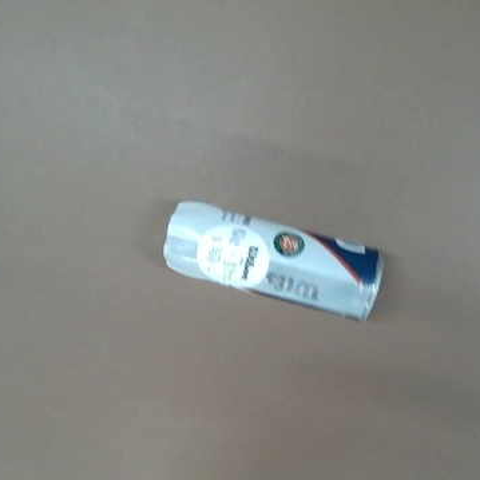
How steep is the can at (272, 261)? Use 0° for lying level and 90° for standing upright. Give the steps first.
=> Ends: right (377, 291); left (167, 232)
Axis, left to right (right, down, forward): (0.95, 0.26, -0.17)
Up: (-0.10, 0.09, -0.99)
Result: 6 degrees
